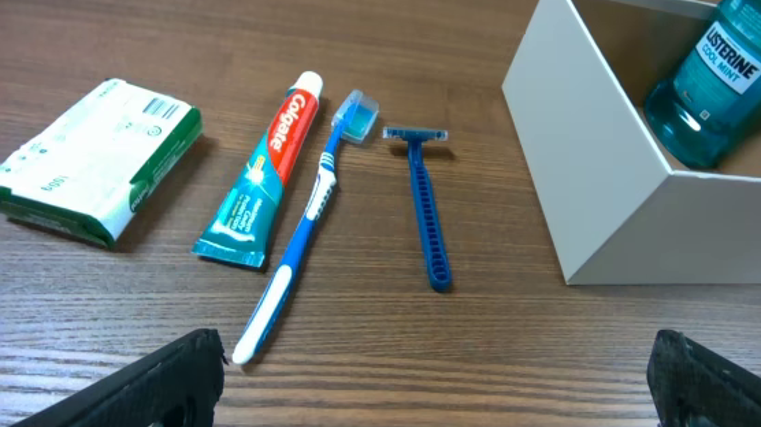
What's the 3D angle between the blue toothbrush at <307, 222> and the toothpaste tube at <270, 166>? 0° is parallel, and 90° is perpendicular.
6 degrees

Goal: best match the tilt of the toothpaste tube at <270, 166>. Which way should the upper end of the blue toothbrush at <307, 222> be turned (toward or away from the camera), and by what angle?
turn it toward the camera by 6 degrees

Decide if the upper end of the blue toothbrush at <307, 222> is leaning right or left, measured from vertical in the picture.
right

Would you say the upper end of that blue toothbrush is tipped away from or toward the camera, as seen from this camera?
away

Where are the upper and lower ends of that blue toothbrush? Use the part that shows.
<362, 92> and <246, 366>

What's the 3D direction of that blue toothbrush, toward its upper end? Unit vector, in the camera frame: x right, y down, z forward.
(0.22, -0.77, 0.60)

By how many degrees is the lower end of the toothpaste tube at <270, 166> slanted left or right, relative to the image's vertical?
left by 26 degrees

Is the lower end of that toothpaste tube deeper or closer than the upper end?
closer

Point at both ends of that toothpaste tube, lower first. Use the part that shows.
<223, 263> and <316, 73>

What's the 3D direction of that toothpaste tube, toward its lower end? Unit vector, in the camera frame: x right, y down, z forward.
(-0.23, 0.83, -0.51)

